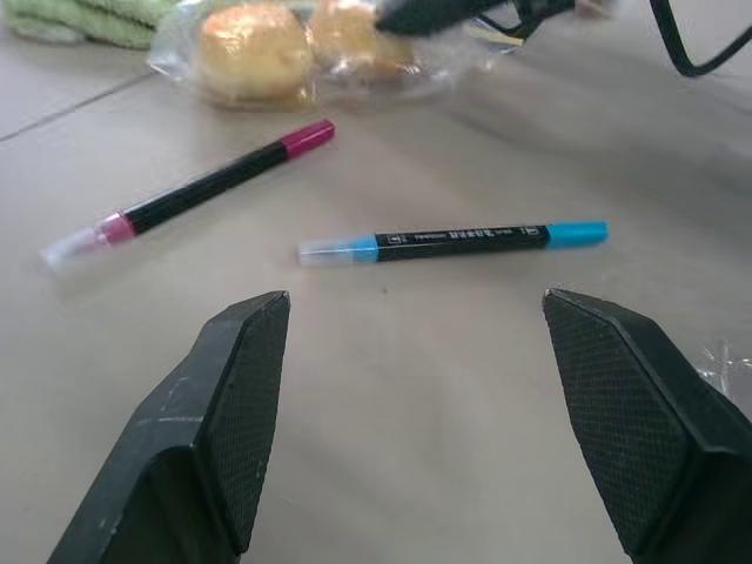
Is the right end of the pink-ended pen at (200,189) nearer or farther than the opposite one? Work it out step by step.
Ends: right (334,126); left (47,262)
Axis, left to right (right, down, forward): (0.72, -0.51, 0.46)
Result: Farther
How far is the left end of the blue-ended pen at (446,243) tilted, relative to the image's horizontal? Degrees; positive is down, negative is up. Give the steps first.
Ends: left (298,255); right (608,231)
Result: 4
